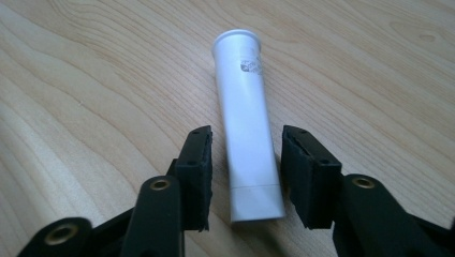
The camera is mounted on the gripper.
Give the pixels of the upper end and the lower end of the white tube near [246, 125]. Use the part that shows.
[234, 30] and [258, 219]

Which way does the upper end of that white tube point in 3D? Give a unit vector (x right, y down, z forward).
[-0.08, -0.91, 0.40]

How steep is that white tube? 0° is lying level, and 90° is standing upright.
3°

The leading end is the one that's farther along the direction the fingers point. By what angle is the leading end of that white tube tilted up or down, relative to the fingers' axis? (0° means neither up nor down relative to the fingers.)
Up by 48°

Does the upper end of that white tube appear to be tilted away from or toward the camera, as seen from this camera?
Away from the camera

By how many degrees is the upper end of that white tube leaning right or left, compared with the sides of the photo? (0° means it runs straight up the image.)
Left by 7°

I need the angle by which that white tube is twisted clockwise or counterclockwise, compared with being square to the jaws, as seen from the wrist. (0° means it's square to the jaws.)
Counterclockwise by 7°

